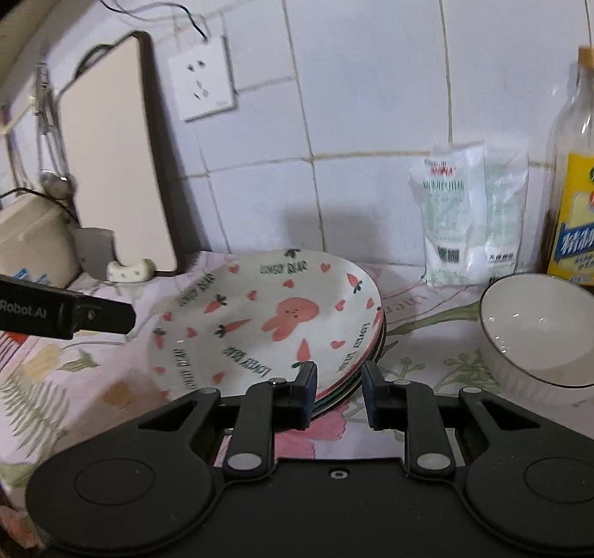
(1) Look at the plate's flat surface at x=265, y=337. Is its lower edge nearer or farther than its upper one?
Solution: nearer
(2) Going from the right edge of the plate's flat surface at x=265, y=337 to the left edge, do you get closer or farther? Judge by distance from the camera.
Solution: farther
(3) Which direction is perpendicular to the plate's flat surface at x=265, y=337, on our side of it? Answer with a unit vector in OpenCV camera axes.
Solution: x=-0.20, y=-0.81, z=-0.56
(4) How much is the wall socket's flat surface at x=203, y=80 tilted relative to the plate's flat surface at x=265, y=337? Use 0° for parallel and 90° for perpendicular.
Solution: 89°
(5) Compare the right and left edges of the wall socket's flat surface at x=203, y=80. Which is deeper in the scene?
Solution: the left edge
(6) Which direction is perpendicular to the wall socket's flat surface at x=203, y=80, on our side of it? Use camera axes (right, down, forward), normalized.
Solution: x=-0.36, y=0.57, z=-0.74
